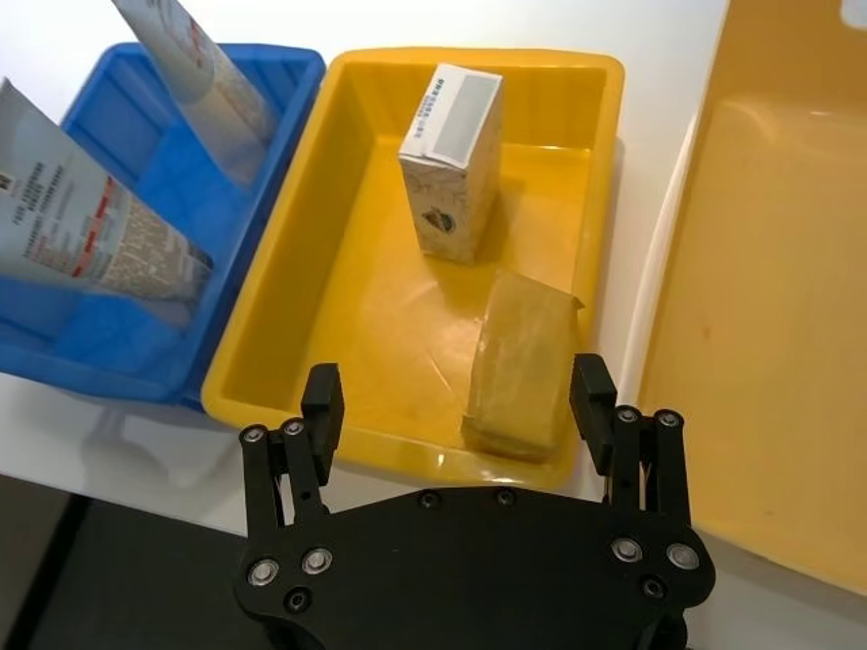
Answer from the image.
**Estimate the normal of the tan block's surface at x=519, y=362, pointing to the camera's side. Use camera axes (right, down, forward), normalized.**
(-0.08, -0.33, -0.94)

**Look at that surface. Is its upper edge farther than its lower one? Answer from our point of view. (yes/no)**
Yes.

